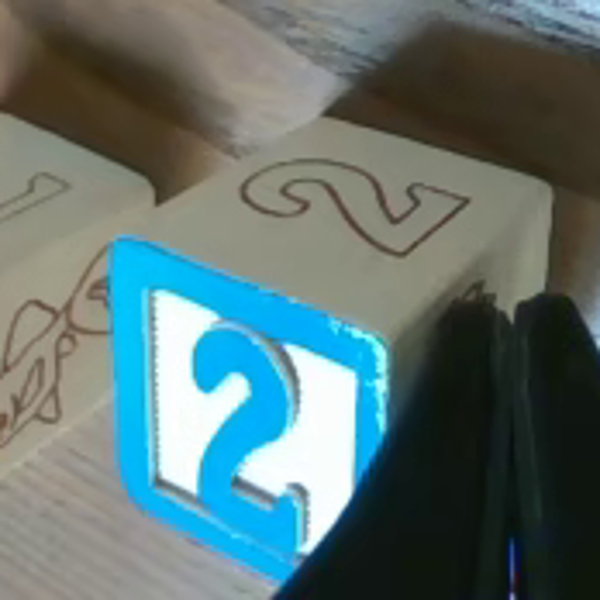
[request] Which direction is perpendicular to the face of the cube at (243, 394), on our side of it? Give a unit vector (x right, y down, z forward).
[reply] (-0.60, 0.42, -0.68)
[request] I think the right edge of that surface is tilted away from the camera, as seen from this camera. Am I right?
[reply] No
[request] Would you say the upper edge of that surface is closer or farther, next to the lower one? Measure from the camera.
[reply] Closer
